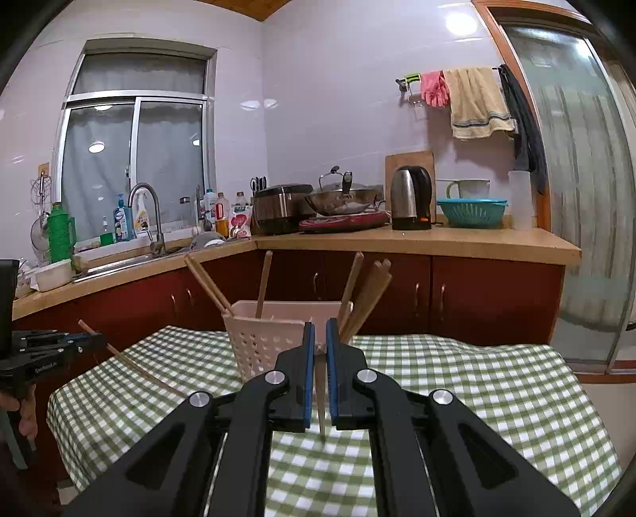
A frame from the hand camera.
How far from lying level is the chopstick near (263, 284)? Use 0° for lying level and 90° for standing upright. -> 63°
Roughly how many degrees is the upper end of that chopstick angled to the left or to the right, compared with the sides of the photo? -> 10° right
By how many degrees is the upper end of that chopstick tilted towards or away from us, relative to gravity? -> 23° towards
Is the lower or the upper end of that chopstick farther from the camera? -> lower
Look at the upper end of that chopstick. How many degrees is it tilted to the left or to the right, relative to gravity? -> 16° right
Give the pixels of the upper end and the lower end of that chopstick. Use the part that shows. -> (269, 250) and (258, 318)
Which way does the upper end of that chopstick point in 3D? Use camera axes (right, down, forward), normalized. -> [0.26, -0.85, -0.46]
